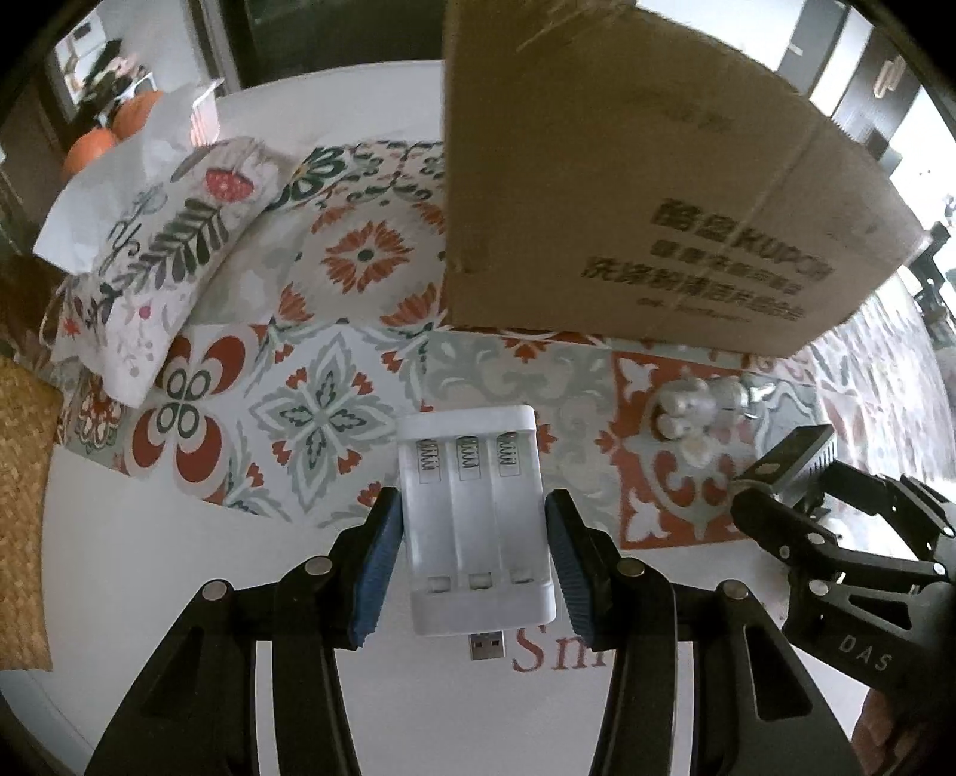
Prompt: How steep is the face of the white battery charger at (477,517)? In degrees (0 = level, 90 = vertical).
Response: 4°

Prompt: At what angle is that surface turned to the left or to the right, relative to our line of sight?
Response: right by 5°

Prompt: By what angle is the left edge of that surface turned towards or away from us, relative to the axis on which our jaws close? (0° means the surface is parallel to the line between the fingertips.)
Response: towards by 3°

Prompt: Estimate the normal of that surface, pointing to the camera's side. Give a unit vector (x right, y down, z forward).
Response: [0.08, -0.33, -0.94]

